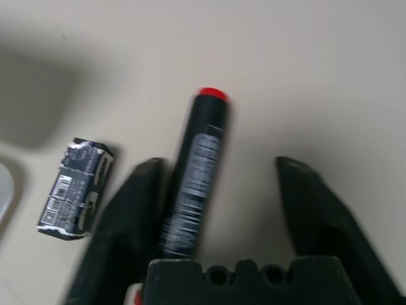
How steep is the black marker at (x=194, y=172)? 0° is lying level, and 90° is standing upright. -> 4 degrees
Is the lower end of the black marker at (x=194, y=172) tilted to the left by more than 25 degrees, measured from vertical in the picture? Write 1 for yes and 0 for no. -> 0
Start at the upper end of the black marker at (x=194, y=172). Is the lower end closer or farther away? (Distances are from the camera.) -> closer
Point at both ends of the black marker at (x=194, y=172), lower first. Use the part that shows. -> (x=171, y=259) and (x=216, y=88)
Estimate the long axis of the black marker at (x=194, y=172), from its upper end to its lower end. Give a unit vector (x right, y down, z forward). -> x=-0.24, y=0.92, z=-0.31
